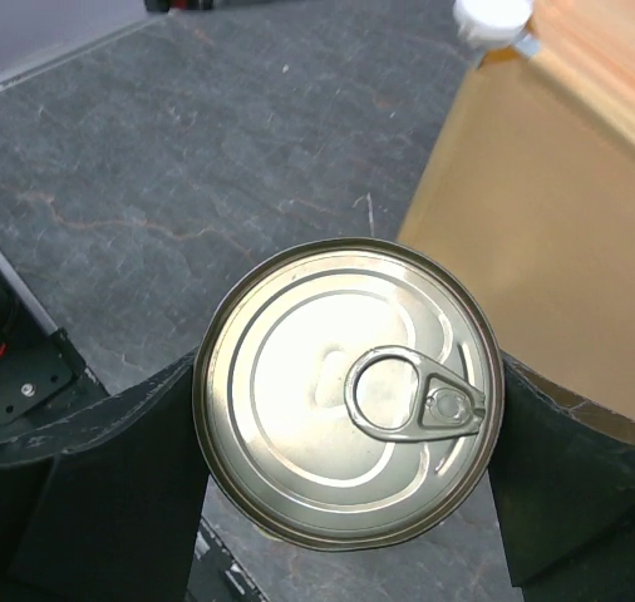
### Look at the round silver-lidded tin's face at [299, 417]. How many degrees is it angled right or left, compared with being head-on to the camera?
Left by 6 deg

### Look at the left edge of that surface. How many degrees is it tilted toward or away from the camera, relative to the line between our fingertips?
0 deg

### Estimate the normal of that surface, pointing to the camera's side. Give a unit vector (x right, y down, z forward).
x=-0.07, y=-0.29, z=-0.96

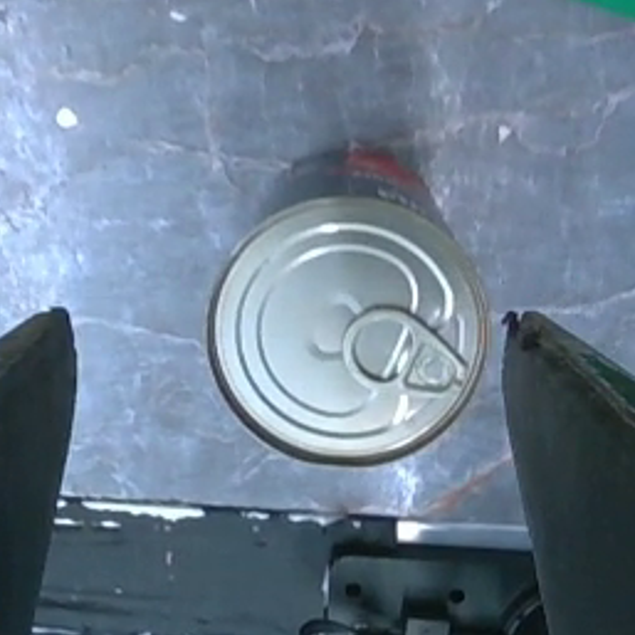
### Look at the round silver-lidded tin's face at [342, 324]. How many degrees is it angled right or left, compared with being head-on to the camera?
0 deg

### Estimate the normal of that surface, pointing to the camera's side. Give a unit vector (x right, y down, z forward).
x=-0.02, y=0.28, z=-0.96

